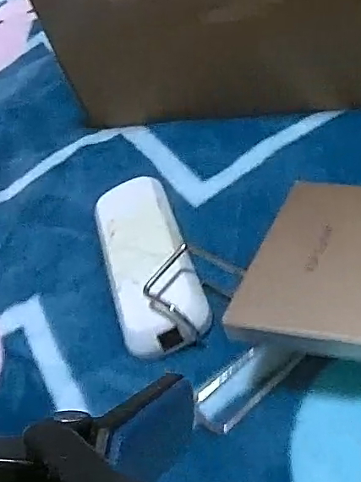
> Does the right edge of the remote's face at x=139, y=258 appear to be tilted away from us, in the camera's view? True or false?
False
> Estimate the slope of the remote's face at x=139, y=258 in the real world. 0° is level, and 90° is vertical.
1°
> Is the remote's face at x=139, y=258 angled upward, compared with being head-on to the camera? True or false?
True
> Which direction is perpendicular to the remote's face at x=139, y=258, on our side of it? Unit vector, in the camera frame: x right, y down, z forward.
[-0.36, -0.67, -0.65]
